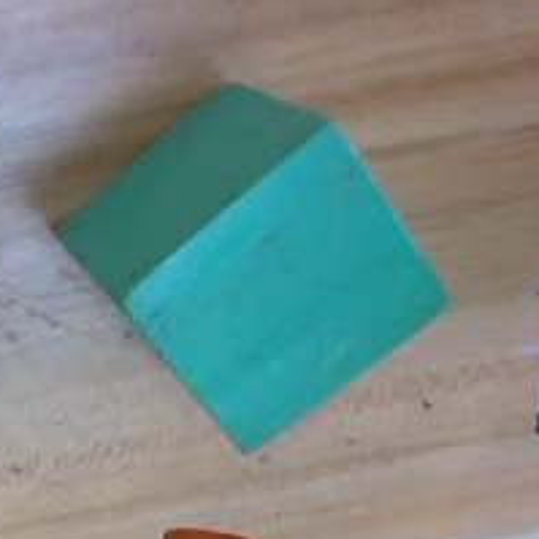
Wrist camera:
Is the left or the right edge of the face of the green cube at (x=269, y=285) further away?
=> right
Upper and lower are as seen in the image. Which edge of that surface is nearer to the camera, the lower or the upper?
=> upper
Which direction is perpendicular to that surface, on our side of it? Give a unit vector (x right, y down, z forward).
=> (0.39, 0.32, -0.86)
